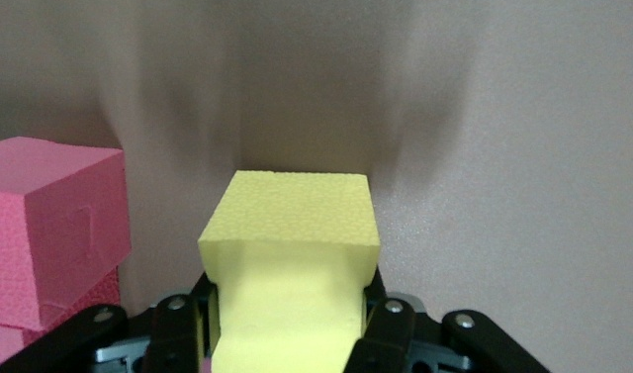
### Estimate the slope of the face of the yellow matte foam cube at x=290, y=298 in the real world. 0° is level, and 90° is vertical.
7°

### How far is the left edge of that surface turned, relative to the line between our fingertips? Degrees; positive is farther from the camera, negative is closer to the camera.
1

